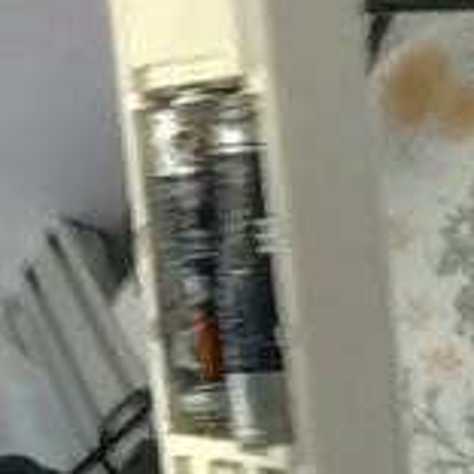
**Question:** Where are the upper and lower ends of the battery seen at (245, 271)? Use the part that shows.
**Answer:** (228, 99) and (263, 445)

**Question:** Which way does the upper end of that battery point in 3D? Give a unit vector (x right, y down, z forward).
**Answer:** (-0.10, -0.99, -0.08)

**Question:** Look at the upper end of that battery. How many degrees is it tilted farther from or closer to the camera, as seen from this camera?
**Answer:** 6° closer

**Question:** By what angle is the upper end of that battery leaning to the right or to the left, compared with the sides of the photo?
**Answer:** 6° left

